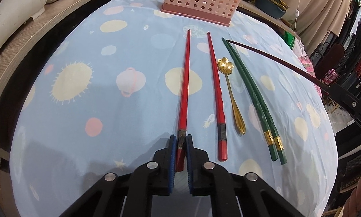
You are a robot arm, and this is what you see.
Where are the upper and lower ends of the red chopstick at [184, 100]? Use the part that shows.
[189, 29] and [178, 171]

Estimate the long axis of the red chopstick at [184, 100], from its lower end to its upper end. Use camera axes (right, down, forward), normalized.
x=0.07, y=-0.85, z=0.52

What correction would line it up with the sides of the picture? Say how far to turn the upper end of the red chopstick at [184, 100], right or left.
Turn it 4° left.

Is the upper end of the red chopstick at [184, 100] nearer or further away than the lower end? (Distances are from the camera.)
Further away.

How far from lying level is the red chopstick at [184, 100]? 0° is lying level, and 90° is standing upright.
1°.

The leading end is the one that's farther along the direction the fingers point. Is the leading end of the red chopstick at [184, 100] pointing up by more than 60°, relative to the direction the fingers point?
No.

